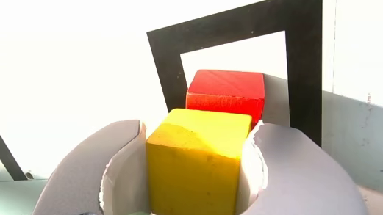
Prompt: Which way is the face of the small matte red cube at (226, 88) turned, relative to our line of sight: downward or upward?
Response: Up

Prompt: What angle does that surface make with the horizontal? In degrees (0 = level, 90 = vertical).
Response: 89°

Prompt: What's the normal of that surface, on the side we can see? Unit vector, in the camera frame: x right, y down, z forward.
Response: (0.04, -0.90, -0.44)

